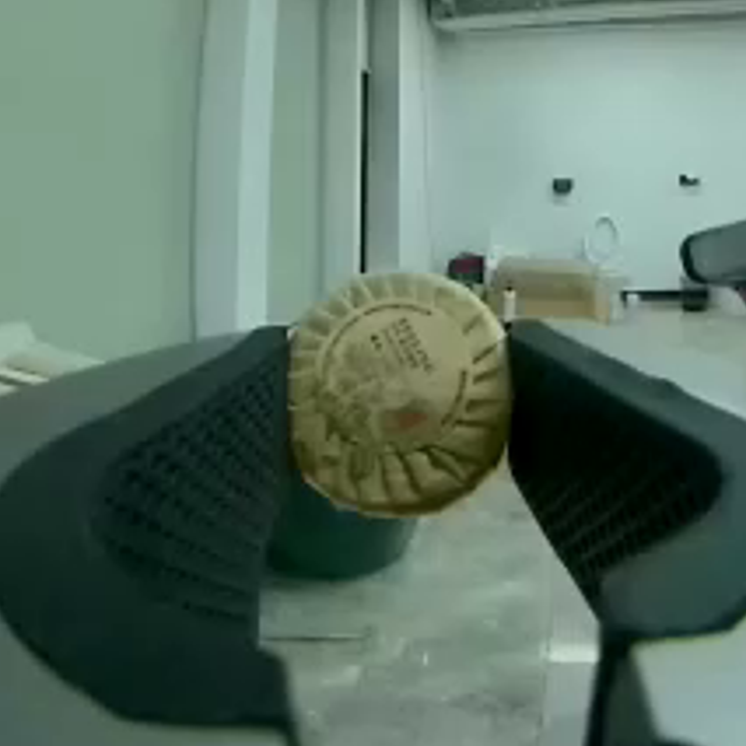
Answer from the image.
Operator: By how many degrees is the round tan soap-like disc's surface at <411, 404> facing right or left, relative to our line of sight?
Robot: Left by 1°
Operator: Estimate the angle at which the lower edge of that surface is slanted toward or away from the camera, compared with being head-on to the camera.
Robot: 0°
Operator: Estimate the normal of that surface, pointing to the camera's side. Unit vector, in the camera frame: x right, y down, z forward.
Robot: [-0.09, -0.06, -0.99]
